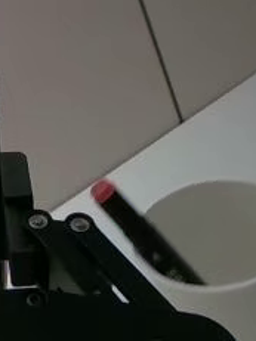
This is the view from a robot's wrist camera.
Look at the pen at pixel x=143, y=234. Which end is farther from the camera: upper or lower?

the lower end

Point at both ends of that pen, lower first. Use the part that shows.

x=196, y=291 and x=95, y=183

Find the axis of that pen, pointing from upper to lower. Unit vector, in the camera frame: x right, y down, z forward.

(0.64, 0.67, 0.38)

